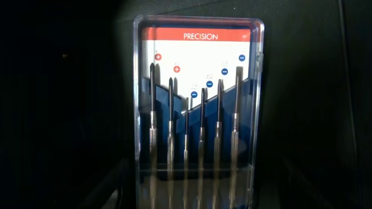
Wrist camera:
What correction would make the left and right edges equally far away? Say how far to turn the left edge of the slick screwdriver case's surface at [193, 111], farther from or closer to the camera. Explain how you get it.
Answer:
Normal (right, down, forward): x=0.05, y=0.12, z=-0.99
Result: turn it 5° farther from the camera
